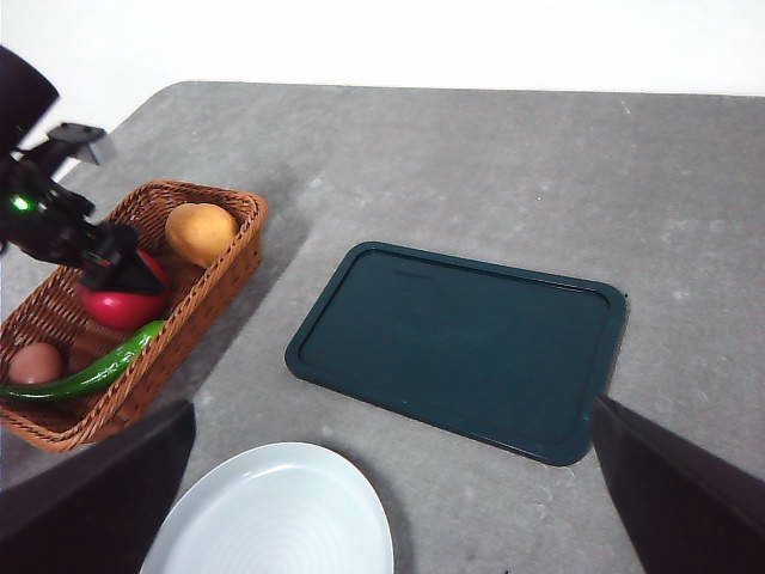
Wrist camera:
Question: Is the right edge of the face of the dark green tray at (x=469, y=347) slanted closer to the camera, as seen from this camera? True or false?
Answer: true

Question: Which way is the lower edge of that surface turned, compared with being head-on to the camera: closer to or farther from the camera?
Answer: closer to the camera

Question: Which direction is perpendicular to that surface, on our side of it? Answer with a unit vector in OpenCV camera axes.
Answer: x=-0.26, y=-0.63, z=-0.74

